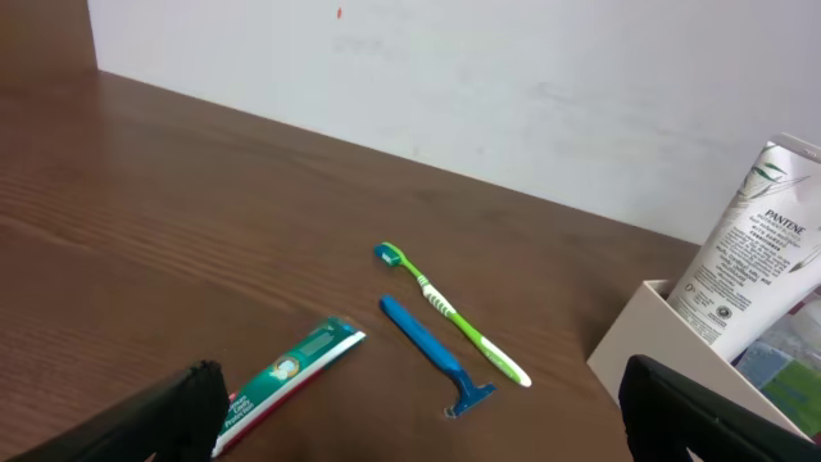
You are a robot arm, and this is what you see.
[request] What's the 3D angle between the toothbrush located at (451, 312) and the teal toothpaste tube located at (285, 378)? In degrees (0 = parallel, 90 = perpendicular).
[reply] 67°
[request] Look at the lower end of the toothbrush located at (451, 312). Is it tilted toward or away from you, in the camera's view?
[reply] toward
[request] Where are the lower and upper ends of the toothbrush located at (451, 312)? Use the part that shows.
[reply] (527, 389) and (381, 241)
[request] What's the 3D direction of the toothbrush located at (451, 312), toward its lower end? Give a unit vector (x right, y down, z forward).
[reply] x=0.59, y=0.55, z=-0.59
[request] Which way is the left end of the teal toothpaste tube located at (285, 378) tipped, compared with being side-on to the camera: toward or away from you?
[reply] toward
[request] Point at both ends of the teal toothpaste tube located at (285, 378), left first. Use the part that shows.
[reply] (205, 448) and (352, 319)
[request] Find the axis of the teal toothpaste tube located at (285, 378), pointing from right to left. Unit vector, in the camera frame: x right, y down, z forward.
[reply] x=-0.46, y=0.33, z=-0.82
